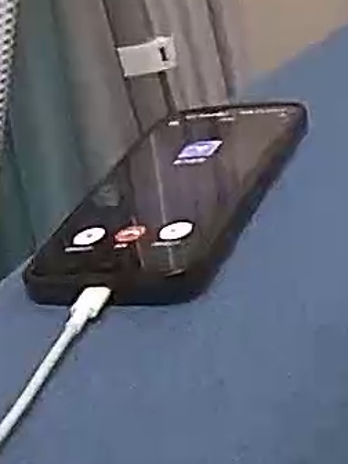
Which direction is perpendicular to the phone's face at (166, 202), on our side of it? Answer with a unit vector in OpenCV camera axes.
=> [-0.20, -0.87, -0.45]
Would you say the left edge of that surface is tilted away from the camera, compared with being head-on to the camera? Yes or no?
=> Yes.
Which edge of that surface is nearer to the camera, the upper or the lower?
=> Lower.
